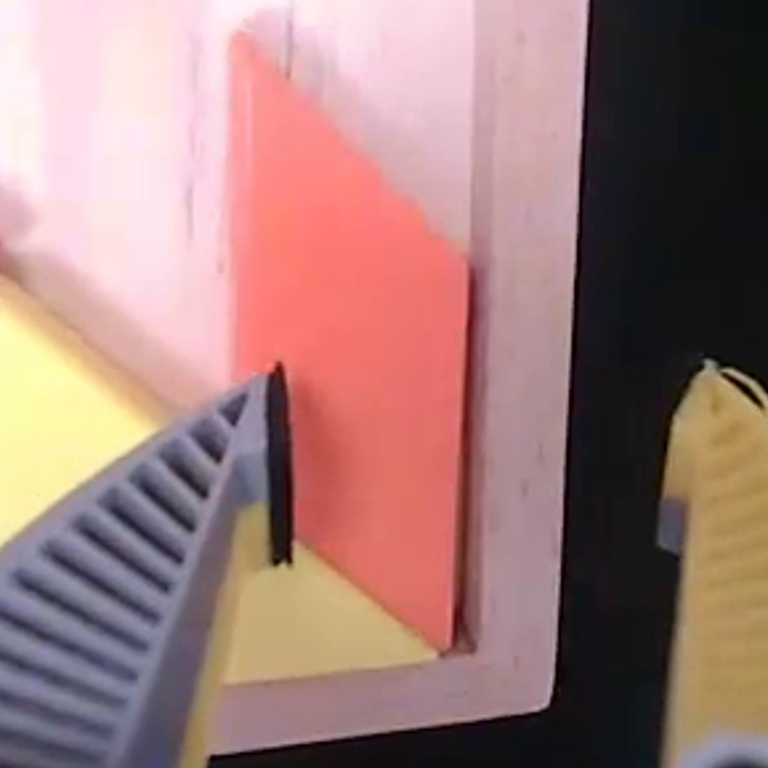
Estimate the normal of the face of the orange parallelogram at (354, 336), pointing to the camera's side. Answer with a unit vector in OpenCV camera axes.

[0.20, 0.35, -0.92]

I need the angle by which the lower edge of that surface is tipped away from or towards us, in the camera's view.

18° away from us

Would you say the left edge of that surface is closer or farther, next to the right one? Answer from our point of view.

closer

